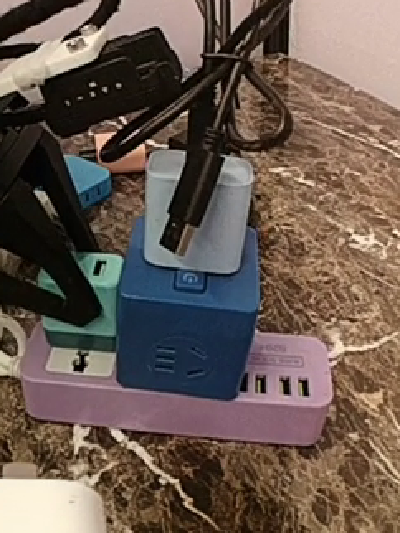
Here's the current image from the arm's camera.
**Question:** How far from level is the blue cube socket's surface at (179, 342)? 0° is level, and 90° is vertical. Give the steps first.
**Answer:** Normal (right, down, forward): x=-0.06, y=0.63, z=-0.78
Up: x=0.05, y=-0.79, z=-0.62
Result: 89°

